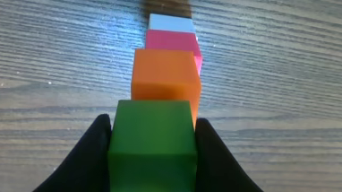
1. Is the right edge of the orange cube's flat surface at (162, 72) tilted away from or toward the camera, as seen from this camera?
Away
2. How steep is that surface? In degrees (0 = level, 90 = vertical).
85 degrees
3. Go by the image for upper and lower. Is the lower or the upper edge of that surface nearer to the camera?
Lower
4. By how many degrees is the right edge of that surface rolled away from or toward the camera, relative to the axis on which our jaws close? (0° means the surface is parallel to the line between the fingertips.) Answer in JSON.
{"direction": "away", "degrees": 3}
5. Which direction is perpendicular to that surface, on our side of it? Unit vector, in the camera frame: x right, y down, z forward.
[0.10, -0.76, -0.64]
